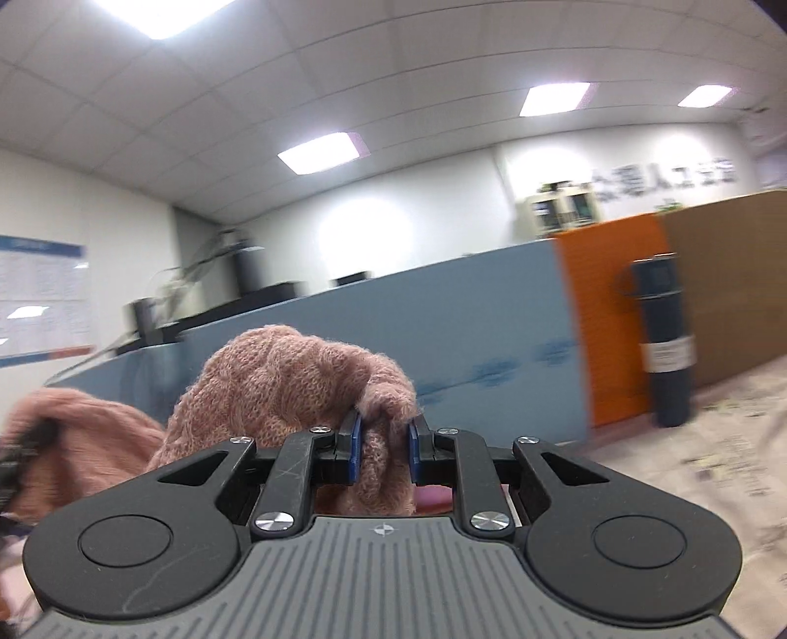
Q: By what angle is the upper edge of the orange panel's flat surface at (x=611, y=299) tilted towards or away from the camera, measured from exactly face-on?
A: 1° towards the camera
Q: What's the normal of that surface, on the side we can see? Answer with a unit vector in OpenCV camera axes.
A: [-0.22, 0.07, -0.97]
